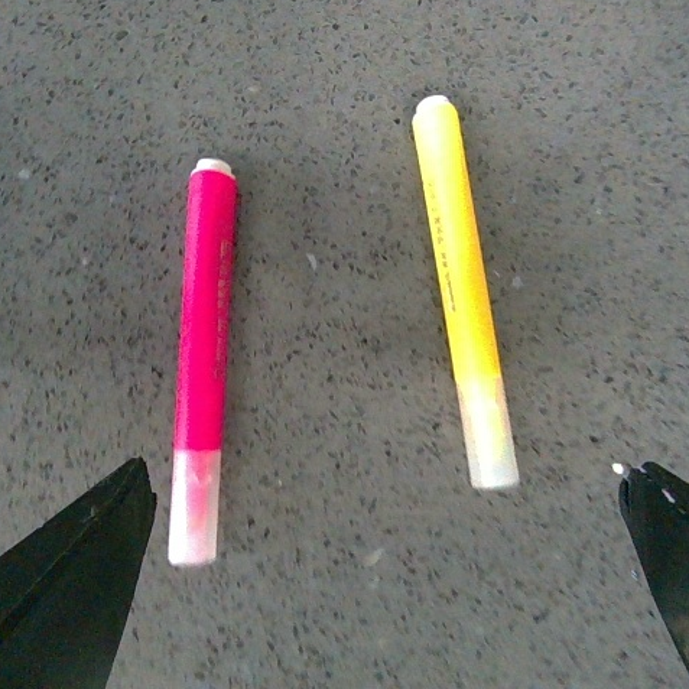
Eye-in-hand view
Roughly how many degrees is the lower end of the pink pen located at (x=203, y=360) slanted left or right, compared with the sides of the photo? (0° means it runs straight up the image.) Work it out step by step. Ends: lower (x=192, y=565); upper (x=214, y=159)
Result: 3 deg left
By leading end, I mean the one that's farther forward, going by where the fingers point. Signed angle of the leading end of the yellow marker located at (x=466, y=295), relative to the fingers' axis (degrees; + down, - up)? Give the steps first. Ends: upper (x=432, y=96); lower (x=497, y=488)
Axis, lower to upper (right, down, forward): x=-0.15, y=-0.99, z=0.08
Fingers: x=-0.01, y=-0.49, z=0.87
Result: -56
